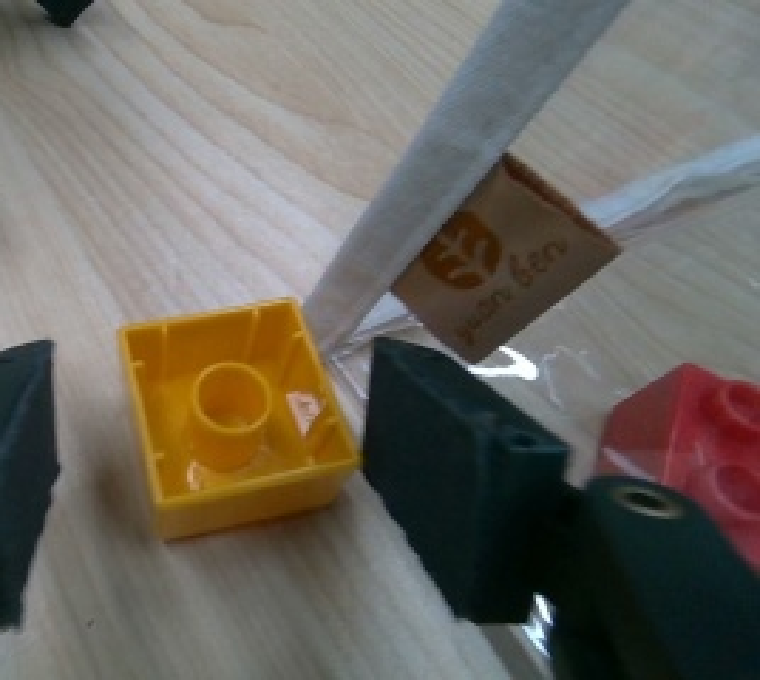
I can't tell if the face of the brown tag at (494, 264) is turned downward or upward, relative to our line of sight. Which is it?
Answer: downward
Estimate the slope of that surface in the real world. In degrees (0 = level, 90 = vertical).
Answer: 86 degrees
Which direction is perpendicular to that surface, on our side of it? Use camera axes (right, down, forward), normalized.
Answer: x=-0.54, y=0.54, z=-0.64
